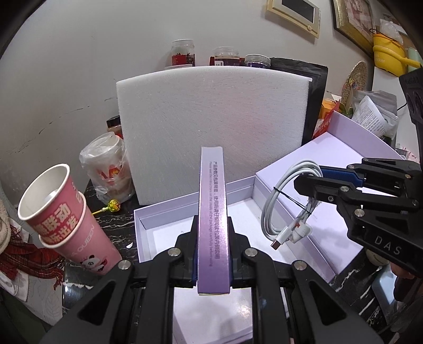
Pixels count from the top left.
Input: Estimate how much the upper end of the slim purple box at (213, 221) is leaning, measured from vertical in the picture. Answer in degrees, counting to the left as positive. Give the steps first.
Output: Ends: upper (211, 146); lower (214, 295)
Result: 2
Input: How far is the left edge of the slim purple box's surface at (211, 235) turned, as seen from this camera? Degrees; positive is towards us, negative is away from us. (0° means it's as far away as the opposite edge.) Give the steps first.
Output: Normal (right, down, forward): x=0.02, y=-0.59, z=-0.81
Result: 1
